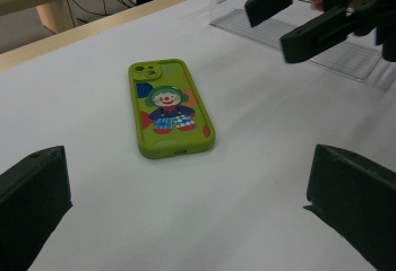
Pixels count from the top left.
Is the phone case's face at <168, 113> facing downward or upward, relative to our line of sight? Up.
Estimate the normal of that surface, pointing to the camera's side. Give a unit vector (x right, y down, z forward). x=0.08, y=-0.68, z=-0.73
